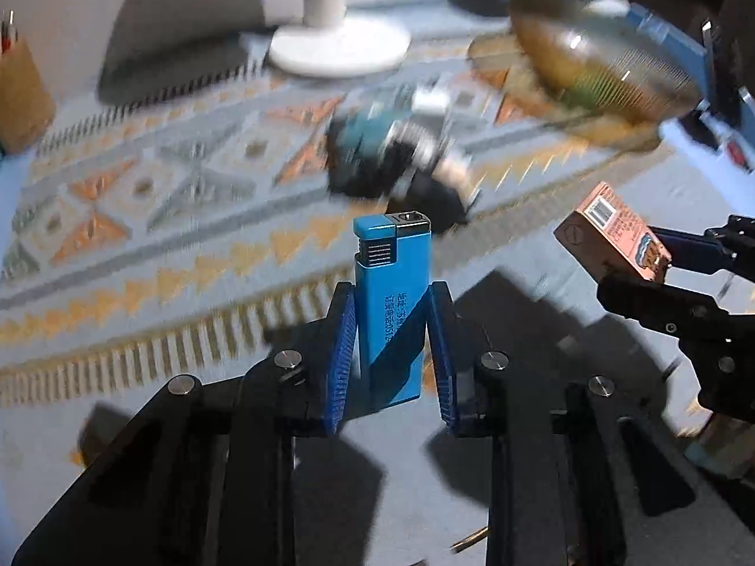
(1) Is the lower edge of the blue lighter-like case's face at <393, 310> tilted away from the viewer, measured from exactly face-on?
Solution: Yes
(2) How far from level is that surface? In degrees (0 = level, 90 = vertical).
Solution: 54 degrees
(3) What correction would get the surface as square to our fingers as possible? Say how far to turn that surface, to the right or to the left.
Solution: Turn it 20 degrees to the left
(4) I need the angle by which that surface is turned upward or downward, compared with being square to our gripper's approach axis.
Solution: 3 degrees upward
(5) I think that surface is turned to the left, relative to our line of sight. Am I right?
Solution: No
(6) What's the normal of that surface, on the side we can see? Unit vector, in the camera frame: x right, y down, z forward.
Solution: x=0.33, y=0.41, z=-0.85
